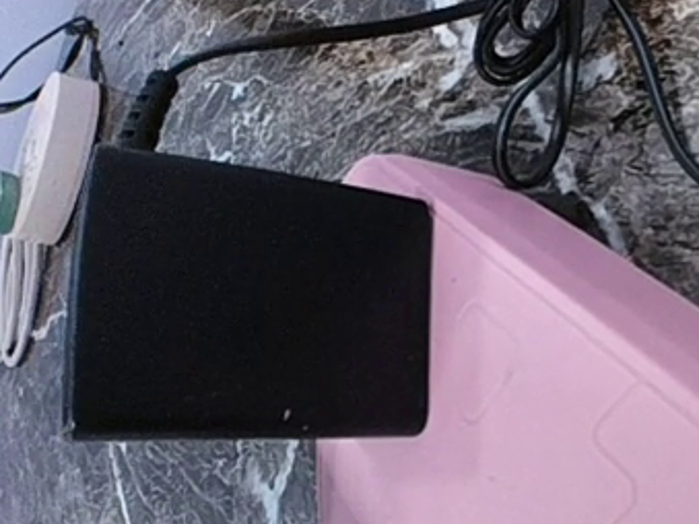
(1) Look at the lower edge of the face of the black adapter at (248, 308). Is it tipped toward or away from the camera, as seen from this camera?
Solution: toward
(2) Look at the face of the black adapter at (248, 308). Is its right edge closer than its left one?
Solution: no
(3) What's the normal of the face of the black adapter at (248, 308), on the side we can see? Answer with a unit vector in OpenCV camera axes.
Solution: (0.30, -0.20, -0.93)
